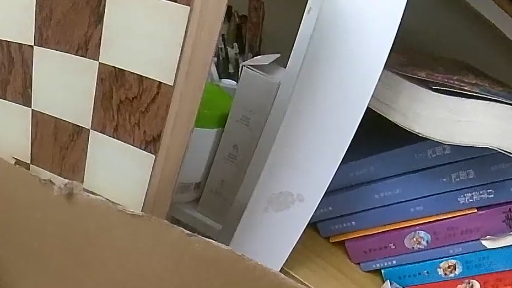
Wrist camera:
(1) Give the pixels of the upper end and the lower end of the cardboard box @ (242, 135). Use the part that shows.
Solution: (271, 52) and (208, 219)
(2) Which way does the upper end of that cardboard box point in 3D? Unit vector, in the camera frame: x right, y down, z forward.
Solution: (0.37, -0.83, -0.40)
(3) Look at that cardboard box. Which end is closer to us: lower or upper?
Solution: The upper end.
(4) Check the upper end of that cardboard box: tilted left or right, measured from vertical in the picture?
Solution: Right.
